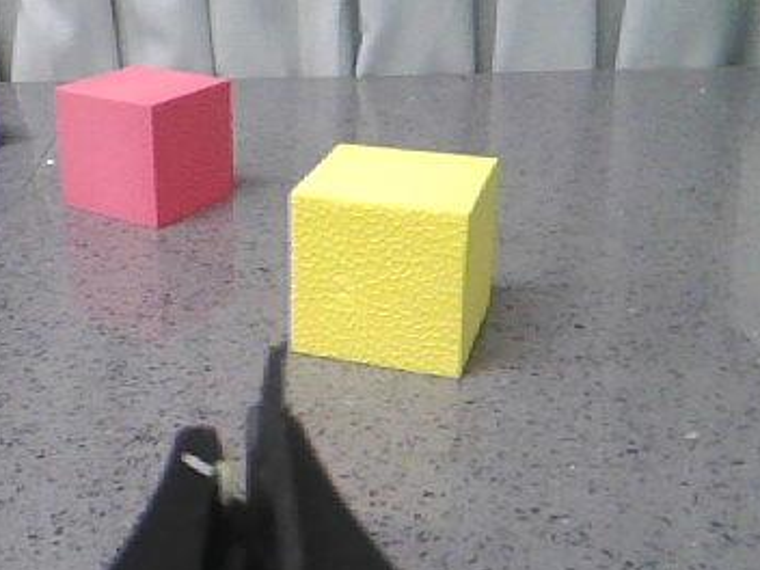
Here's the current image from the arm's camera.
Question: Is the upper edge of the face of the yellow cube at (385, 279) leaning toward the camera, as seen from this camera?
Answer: Yes.

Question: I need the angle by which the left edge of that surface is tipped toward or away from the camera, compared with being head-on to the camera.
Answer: Away from the camera by 16°.

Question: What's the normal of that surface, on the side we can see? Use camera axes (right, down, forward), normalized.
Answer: [-0.26, 0.40, -0.88]

